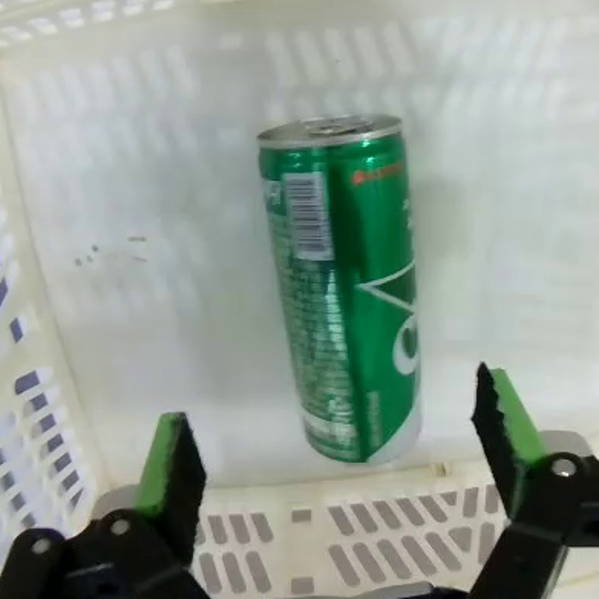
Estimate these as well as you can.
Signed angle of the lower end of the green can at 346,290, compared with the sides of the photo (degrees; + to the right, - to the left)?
6
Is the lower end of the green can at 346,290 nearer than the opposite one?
no
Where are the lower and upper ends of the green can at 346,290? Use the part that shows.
363,462 and 325,118
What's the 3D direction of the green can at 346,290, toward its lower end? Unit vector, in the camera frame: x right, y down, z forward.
x=0.13, y=0.89, z=0.43
